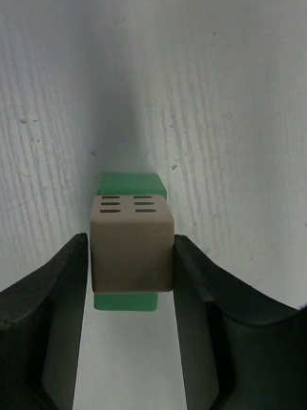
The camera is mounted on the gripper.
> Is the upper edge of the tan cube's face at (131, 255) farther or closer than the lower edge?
Closer.
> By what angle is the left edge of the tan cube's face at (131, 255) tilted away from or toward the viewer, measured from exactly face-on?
2° toward.
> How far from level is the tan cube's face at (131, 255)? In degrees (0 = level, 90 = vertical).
6°.
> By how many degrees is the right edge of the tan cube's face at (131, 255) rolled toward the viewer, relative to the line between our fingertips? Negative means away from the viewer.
-3
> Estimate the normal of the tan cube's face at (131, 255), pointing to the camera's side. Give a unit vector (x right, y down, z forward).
x=0.09, y=0.21, z=-0.97
